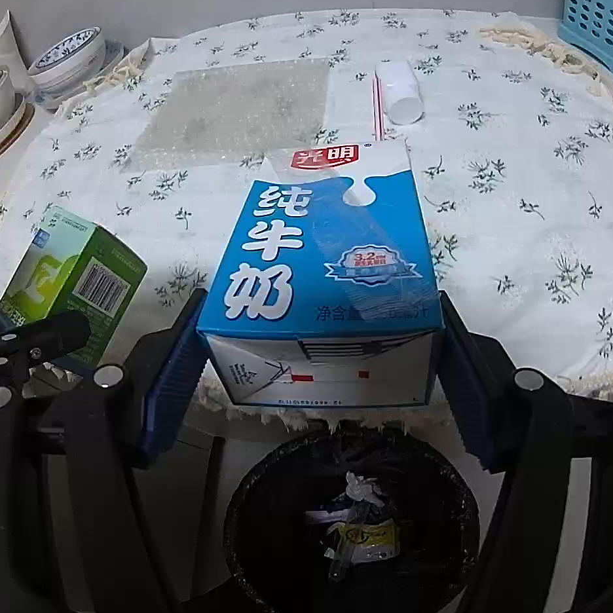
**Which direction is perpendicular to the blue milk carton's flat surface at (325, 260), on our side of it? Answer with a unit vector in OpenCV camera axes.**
(-0.13, -0.66, -0.74)

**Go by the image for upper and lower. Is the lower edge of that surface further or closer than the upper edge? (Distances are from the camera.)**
Closer.

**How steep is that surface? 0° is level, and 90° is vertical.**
16°.

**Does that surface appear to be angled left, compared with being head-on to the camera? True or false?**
True.

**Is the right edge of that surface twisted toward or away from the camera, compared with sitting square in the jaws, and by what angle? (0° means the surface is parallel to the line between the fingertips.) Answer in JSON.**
{"direction": "toward", "degrees": 6}

